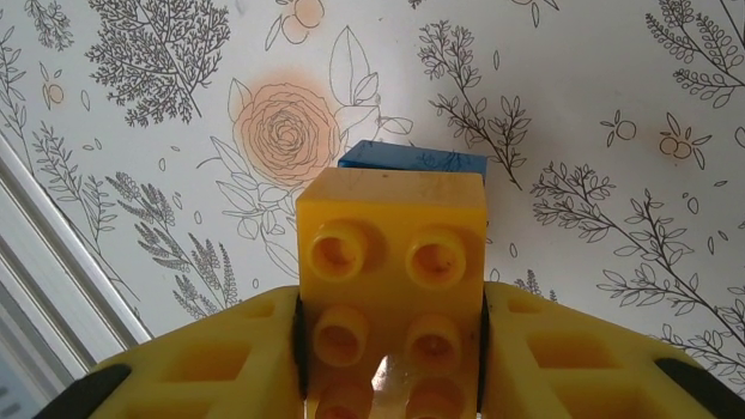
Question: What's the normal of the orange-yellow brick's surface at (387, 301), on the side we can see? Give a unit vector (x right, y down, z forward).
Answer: [-0.14, 0.29, -0.95]

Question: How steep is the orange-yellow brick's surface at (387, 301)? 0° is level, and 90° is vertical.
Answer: 10°.

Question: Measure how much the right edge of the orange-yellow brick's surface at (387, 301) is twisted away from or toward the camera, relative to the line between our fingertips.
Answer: 7° toward.

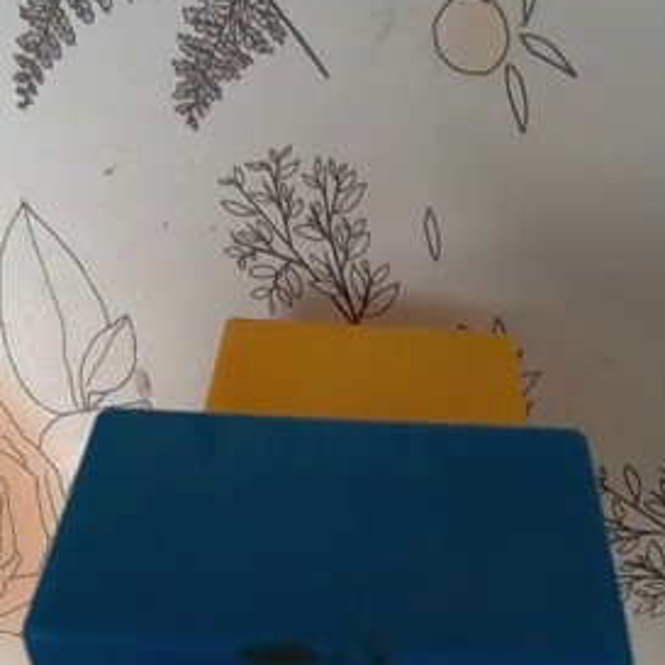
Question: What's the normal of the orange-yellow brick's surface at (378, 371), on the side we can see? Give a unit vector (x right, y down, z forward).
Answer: [0.01, -0.86, -0.51]

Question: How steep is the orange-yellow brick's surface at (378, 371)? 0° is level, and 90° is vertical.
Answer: 72°.

